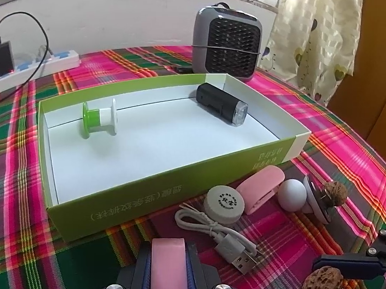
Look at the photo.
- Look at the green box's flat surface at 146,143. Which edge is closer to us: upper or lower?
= lower
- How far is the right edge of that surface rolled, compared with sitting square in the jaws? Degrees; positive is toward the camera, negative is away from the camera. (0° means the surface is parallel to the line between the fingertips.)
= -5
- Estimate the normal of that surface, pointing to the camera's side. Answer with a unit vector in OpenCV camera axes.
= x=0.17, y=-0.78, z=-0.60
